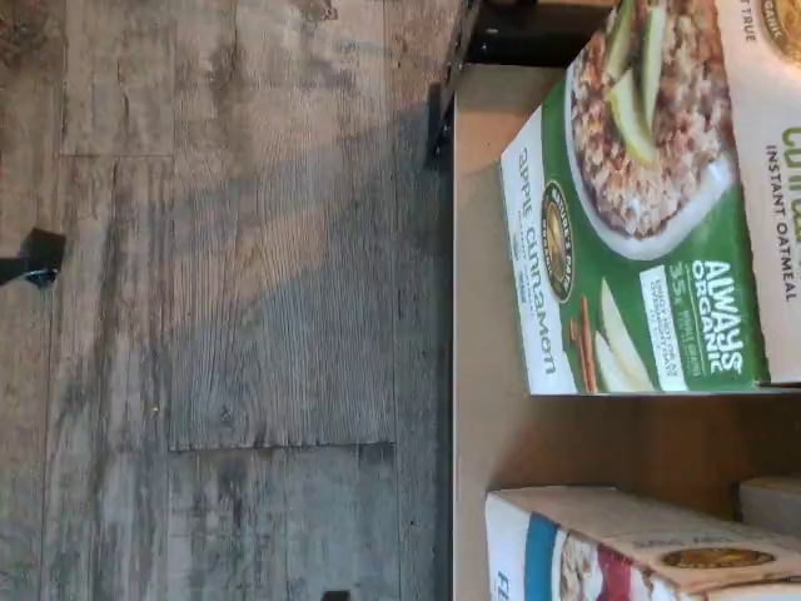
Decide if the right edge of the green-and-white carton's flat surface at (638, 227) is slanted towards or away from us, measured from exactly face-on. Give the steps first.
Normal (right, down, forward): (-0.99, 0.09, -0.14)
Result: Towards.
